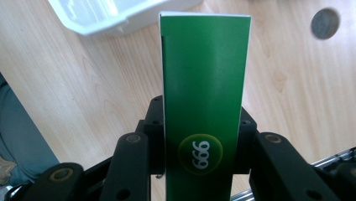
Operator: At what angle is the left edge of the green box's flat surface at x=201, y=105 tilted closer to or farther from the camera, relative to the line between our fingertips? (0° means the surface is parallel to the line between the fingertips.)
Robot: 0 deg
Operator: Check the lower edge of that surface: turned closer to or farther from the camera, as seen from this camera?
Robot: farther
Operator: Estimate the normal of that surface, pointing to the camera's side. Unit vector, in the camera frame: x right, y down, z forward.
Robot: (0.00, 0.29, -0.96)
